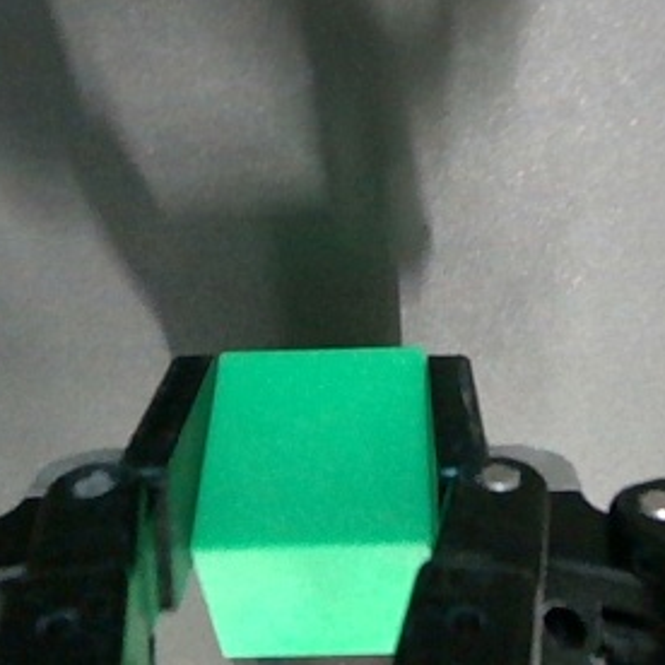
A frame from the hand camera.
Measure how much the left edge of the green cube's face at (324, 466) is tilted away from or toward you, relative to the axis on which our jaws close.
0°
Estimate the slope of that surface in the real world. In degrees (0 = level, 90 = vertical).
88°
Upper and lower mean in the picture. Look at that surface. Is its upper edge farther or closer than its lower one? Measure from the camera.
Farther
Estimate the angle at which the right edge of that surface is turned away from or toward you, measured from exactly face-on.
4° toward
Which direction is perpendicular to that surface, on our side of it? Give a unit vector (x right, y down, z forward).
[-0.05, -0.63, -0.78]
